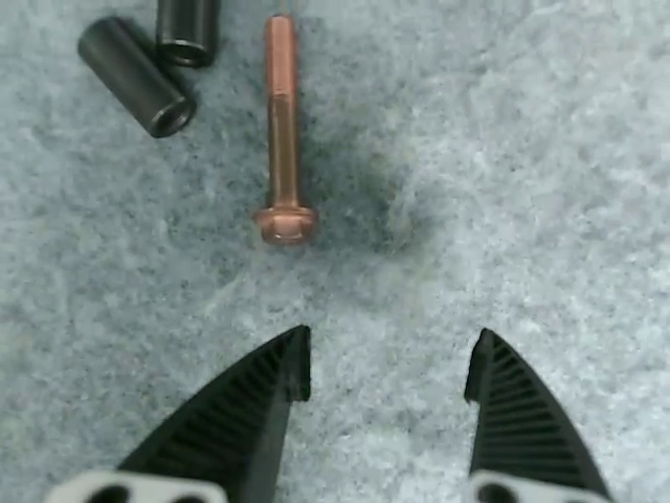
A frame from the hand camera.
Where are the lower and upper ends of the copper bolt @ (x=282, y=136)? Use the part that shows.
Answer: (x=285, y=244) and (x=279, y=14)
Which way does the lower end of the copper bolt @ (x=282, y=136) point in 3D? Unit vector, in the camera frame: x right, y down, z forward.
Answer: x=0.04, y=0.99, z=-0.12
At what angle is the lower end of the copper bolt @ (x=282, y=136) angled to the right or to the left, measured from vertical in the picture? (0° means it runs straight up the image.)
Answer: 2° right
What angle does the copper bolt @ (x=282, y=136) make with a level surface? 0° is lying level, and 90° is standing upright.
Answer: 5°
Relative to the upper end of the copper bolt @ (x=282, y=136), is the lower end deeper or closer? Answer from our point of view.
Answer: closer
